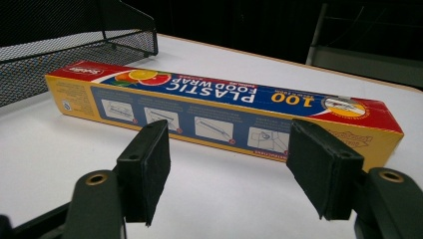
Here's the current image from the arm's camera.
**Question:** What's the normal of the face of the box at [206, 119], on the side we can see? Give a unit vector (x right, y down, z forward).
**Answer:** [-0.29, 0.55, -0.78]

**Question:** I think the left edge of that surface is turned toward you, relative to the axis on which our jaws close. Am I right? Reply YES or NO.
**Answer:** NO

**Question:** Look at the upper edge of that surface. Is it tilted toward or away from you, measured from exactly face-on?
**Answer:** Toward me

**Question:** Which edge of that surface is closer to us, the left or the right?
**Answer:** The right edge

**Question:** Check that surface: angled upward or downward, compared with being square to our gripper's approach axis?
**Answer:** Downward

